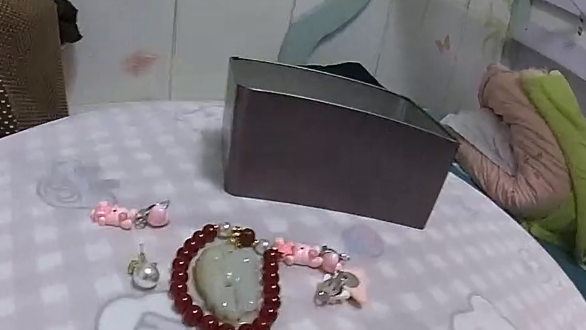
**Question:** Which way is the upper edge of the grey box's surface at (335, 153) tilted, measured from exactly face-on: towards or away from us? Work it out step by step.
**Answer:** Normal (right, down, forward): x=0.15, y=0.45, z=-0.88
Result: Towards.

